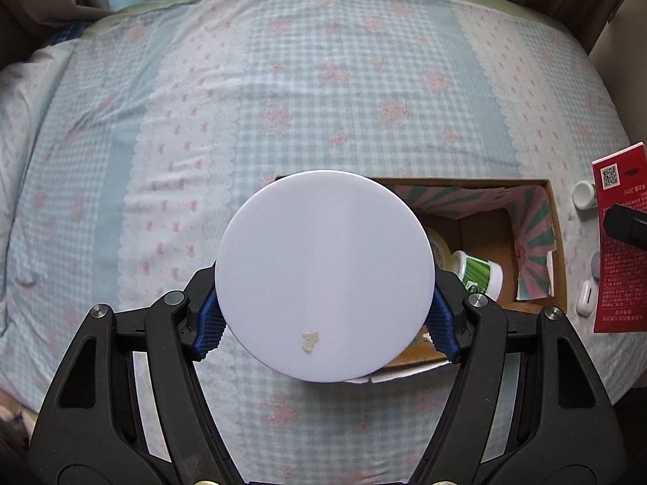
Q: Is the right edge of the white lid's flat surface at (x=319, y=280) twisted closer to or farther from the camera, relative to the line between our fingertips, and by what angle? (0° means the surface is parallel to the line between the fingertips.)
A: 1° closer to the camera
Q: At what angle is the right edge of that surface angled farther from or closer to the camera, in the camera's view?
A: 2° closer to the camera
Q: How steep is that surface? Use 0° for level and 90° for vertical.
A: 4°
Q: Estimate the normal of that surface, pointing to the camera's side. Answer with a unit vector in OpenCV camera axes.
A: x=-0.01, y=-0.07, z=-1.00
